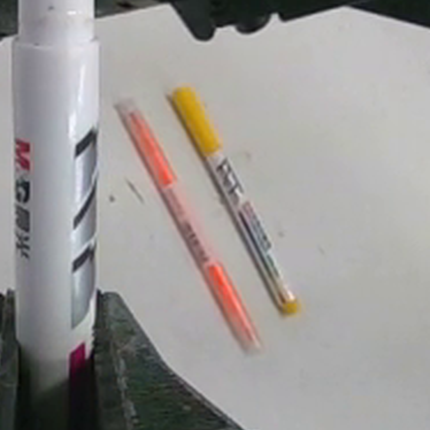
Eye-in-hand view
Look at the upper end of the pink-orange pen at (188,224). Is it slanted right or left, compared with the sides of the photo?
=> Left.
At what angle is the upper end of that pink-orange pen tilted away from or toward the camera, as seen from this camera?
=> 6° away.
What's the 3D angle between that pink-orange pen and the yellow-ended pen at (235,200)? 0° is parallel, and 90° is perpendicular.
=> 1°.
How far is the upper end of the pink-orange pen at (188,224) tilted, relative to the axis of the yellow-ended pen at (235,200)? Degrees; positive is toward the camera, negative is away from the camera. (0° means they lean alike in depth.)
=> 0
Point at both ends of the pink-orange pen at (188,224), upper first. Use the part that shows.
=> (123,99) and (254,351)
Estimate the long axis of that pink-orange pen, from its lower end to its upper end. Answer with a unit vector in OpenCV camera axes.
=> x=-0.46, y=-0.88, z=0.10
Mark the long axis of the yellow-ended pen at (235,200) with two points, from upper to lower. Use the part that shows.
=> (179,87) and (293,314)
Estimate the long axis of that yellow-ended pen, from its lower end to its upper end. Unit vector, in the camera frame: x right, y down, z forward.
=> x=-0.44, y=-0.89, z=0.10
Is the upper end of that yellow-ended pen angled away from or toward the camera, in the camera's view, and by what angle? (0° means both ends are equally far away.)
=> 6° away.
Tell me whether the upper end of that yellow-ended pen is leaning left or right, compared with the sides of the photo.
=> Left.
